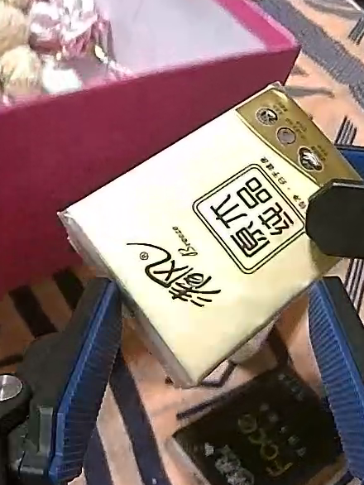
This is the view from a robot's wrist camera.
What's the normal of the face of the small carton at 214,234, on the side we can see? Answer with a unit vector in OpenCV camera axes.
[0.10, -0.36, -0.93]
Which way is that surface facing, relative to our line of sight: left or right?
right
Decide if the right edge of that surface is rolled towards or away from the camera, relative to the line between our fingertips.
away from the camera
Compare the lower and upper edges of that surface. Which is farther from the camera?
the upper edge
